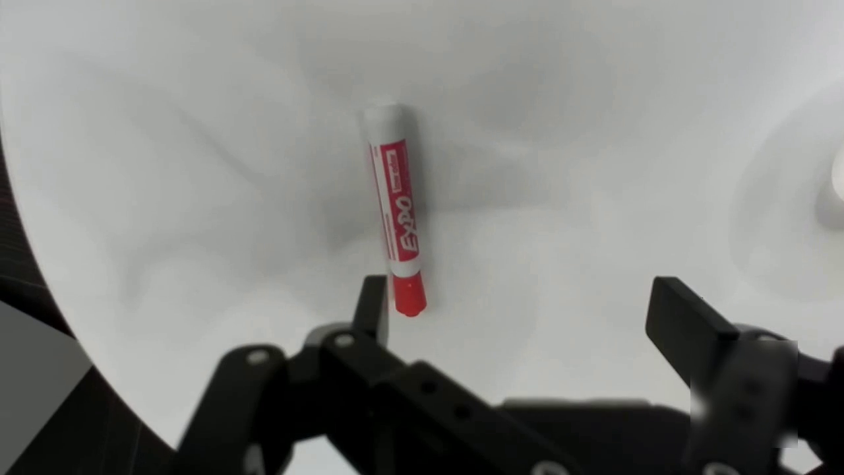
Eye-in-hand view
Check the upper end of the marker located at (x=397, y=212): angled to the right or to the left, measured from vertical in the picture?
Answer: Left.
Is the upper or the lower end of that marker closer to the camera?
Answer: Upper.
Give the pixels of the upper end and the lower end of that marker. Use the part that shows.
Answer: (x=380, y=105) and (x=414, y=316)
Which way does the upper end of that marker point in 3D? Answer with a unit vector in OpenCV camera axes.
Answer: [-0.13, -0.91, -0.40]
